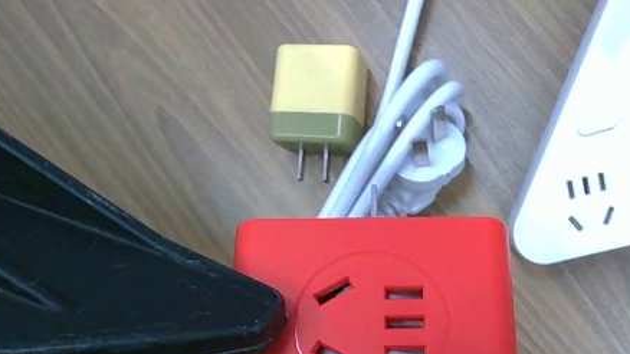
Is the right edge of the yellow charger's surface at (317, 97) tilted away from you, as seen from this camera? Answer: No
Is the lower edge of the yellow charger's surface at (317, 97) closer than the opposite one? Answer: Yes
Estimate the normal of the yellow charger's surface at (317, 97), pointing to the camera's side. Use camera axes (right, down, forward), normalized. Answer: (-0.39, -0.19, -0.90)
